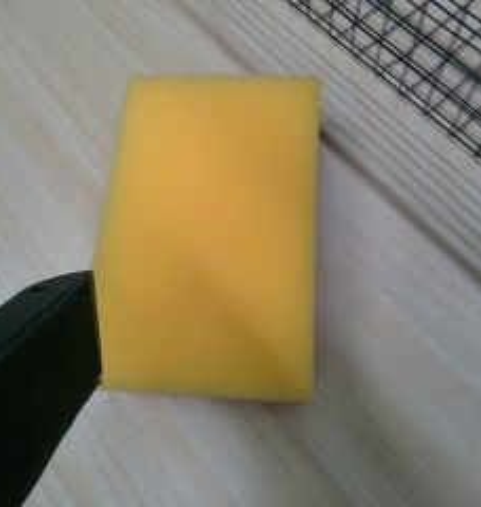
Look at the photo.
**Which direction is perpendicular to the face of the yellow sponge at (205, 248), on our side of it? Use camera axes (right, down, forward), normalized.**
(-0.15, -0.30, -0.94)

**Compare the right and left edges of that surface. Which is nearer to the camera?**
The right edge

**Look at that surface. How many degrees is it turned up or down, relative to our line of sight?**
19° up

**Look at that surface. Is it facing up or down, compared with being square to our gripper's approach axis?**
Up

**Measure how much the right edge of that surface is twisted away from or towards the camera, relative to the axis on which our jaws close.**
6° towards the camera

